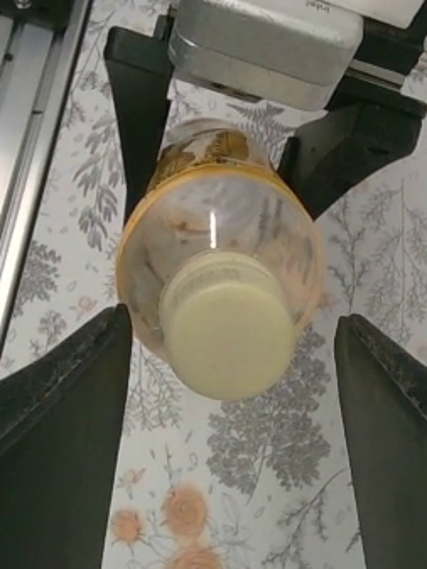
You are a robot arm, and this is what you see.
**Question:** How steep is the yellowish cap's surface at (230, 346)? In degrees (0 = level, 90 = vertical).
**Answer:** 38°

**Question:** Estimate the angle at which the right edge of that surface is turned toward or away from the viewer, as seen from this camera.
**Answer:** away by 3°

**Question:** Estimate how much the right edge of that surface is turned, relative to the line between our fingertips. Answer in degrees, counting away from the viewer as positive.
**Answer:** 3

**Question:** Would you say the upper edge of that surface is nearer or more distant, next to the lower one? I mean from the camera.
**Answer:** nearer

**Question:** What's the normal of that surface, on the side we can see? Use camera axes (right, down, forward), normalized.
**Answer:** (0.02, 0.36, -0.93)

